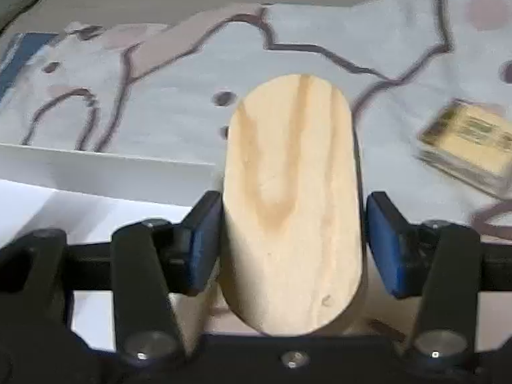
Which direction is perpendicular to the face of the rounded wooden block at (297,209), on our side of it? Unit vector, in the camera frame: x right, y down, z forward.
x=-0.26, y=-0.45, z=-0.85

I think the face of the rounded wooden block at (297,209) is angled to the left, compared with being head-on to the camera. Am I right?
yes

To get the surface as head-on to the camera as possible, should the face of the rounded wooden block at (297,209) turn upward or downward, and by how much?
turn it 25° down

